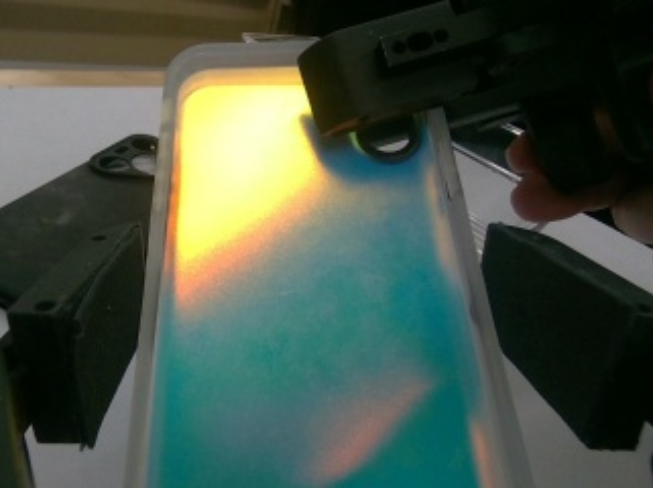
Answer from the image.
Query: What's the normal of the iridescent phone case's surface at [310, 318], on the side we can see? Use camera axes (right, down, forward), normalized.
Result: [0.12, -0.41, -0.90]
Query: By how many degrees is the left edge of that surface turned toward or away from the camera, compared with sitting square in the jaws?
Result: 0 degrees
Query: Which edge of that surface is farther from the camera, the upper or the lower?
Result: the upper edge
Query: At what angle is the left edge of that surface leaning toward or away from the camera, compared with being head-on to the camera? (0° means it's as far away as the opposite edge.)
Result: 5 degrees toward the camera
